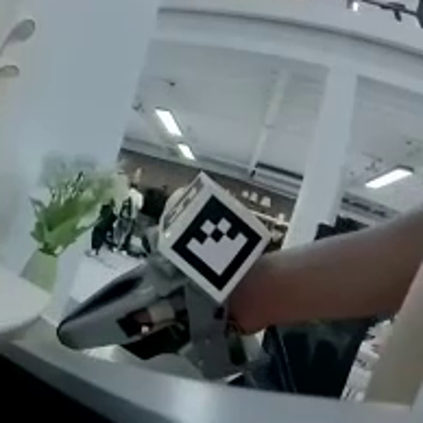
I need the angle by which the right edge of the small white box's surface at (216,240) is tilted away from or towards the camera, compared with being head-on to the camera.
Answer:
Away from the camera by 18 deg
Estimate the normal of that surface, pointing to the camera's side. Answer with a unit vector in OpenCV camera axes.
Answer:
x=0.30, y=-0.05, z=-0.95
